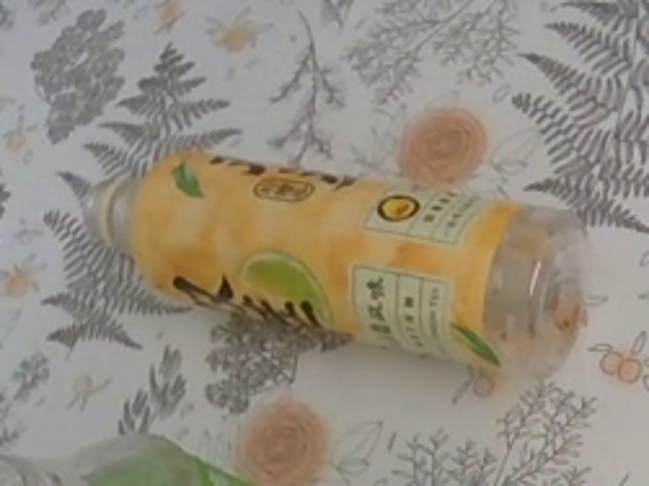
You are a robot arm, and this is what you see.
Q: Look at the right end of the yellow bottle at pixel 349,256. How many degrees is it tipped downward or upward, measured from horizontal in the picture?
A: 10° down
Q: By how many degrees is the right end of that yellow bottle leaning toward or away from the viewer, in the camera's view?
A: 31° toward
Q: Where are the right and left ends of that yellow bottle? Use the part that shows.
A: 587,299 and 86,209
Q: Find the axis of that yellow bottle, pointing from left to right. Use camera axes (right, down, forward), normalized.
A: (0.85, 0.14, -0.51)
